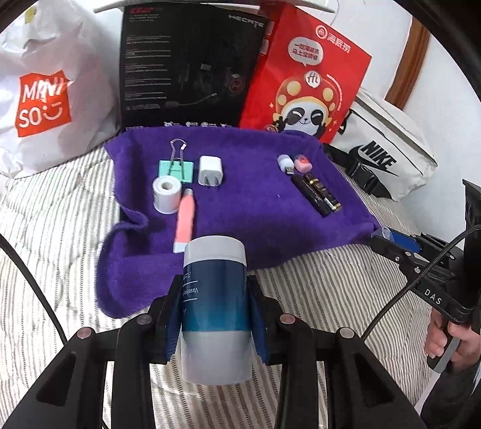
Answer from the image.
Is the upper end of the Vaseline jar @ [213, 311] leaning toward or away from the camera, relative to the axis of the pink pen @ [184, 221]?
toward

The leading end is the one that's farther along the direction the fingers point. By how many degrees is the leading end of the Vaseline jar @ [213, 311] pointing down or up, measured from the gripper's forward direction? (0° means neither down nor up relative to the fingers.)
49 degrees up

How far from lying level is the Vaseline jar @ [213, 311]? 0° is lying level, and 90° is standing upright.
9 degrees

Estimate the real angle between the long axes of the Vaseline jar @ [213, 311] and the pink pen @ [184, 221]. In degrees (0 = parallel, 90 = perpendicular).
11 degrees

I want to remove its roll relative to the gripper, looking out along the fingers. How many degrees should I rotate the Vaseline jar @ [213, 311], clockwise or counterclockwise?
turn it 2 degrees clockwise

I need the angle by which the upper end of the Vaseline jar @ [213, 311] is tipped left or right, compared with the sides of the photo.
1 degree left

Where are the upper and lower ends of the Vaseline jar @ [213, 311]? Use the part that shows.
[212, 235] and [215, 385]

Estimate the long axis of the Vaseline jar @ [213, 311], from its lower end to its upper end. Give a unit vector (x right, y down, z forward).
(-0.08, -0.87, 0.49)

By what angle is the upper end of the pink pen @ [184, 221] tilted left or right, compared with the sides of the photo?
8 degrees right

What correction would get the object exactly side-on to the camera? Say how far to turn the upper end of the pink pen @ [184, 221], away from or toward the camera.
turn it 39 degrees toward the camera

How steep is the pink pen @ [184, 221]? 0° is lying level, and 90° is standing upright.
1 degree

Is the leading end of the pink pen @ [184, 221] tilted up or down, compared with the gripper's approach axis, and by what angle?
38 degrees up

